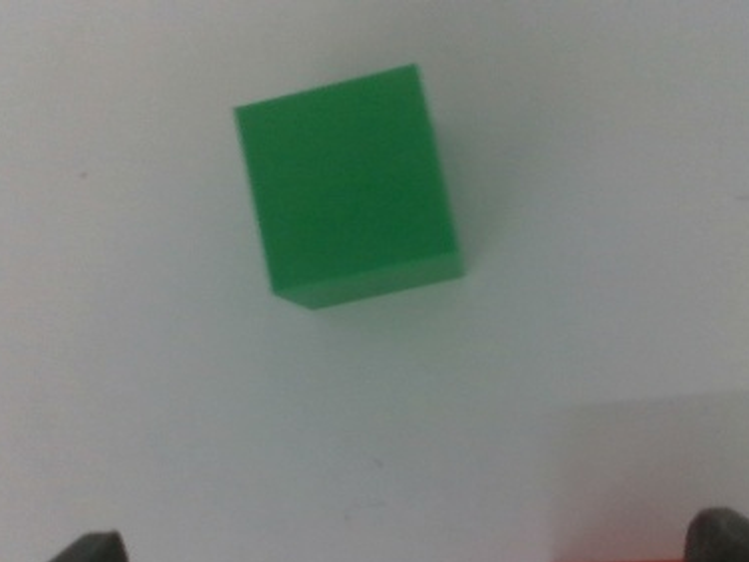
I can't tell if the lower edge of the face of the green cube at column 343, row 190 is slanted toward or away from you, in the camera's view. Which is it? Toward me.
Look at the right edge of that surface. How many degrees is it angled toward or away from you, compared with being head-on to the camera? Toward me by 9 degrees.
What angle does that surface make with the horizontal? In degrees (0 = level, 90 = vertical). 3 degrees.
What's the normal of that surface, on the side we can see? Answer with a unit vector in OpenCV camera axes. [-0.12, -0.08, -0.99]
